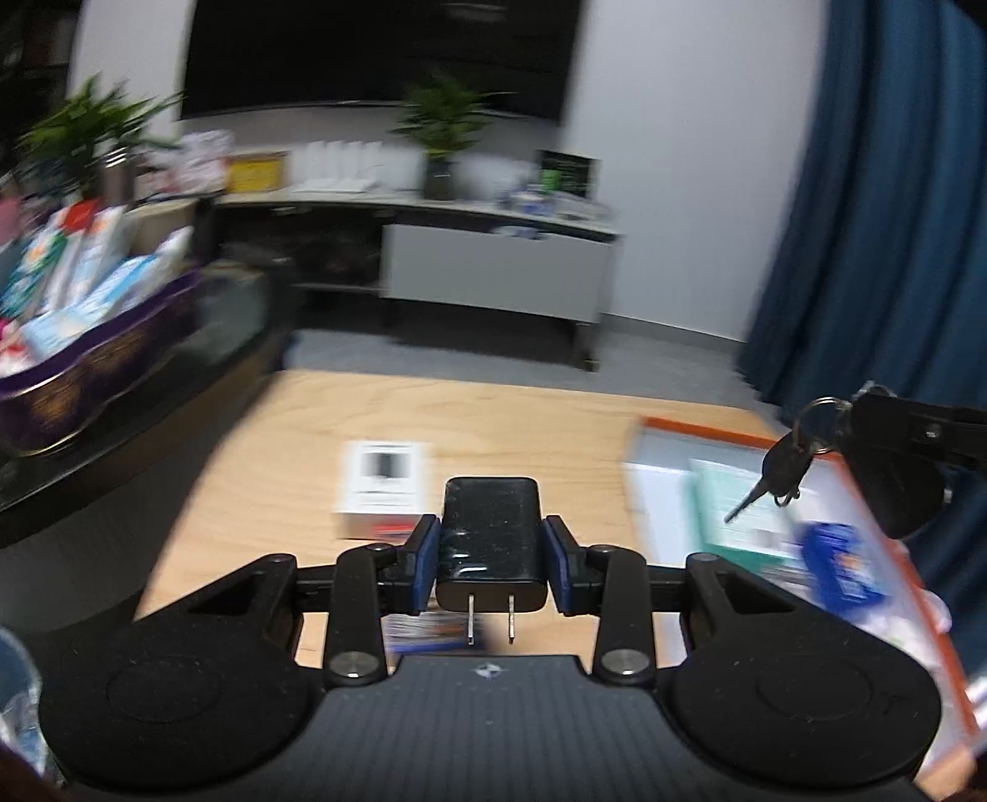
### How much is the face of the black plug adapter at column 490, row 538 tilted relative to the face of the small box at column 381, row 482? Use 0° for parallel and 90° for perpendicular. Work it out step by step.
Normal (right, down, forward): (-0.03, -0.80, -0.60)
Other normal: (0.15, -0.85, -0.51)
Result: 12 deg

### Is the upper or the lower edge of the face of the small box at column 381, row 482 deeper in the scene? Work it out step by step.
Normal (right, down, forward): (0.15, -0.85, -0.51)
Result: the upper edge

